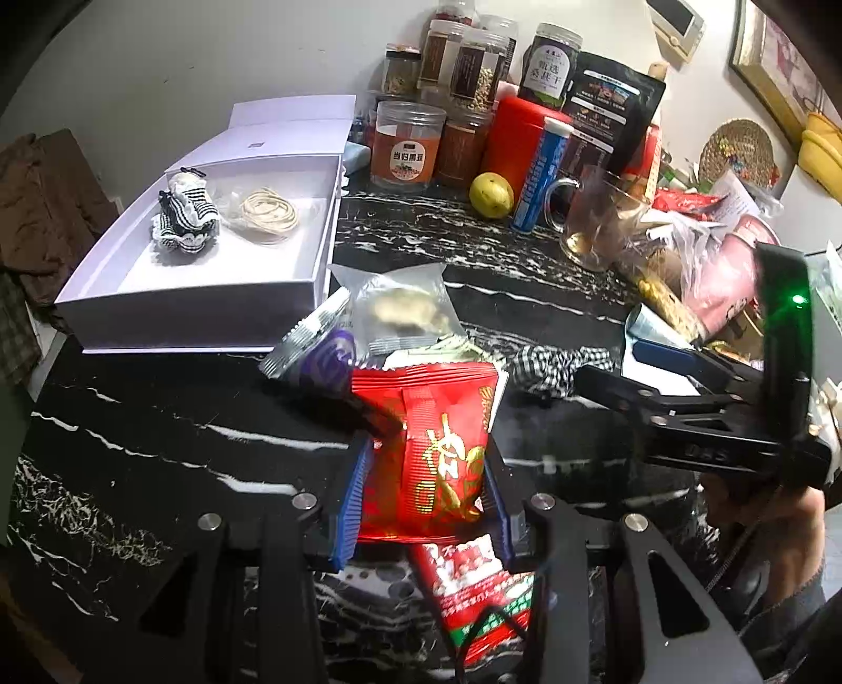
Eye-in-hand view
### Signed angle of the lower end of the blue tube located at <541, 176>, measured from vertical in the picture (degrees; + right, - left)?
-21

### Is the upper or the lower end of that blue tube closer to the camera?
Upper.

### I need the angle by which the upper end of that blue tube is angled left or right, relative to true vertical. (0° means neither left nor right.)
Left by 1 degree.

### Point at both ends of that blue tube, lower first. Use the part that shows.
<519, 232> and <561, 121>

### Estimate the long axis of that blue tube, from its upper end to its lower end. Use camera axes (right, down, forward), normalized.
(-0.17, 0.65, 0.74)

